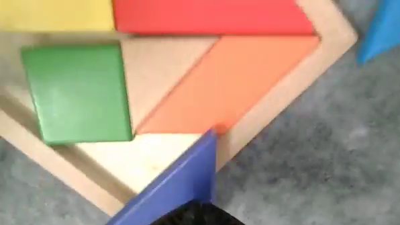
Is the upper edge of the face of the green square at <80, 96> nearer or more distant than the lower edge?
Nearer
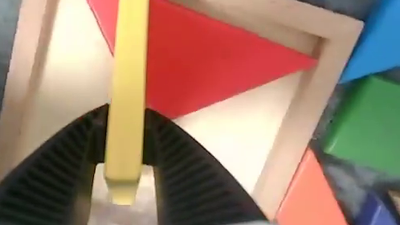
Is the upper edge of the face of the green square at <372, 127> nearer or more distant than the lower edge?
Nearer
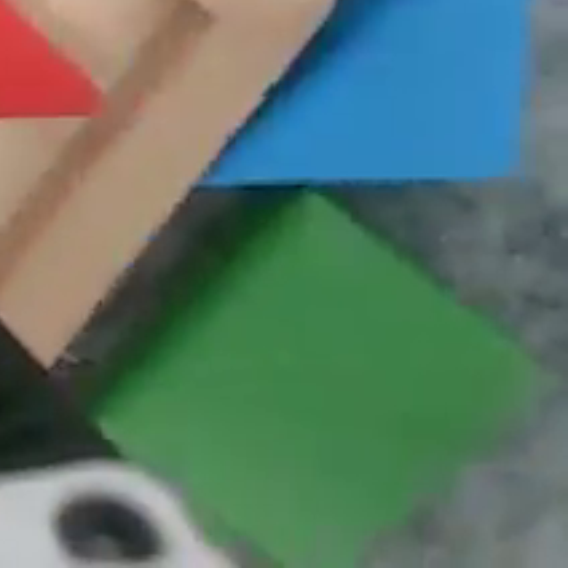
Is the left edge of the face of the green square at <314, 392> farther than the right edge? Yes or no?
No
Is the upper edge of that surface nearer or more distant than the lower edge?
Nearer
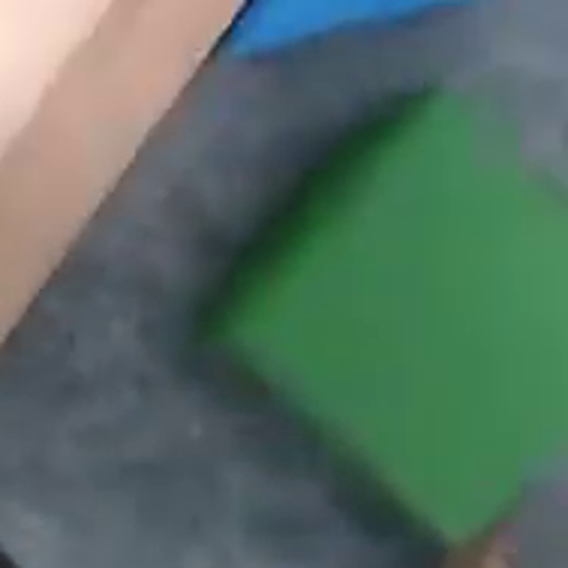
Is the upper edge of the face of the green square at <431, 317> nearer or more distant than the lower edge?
Nearer
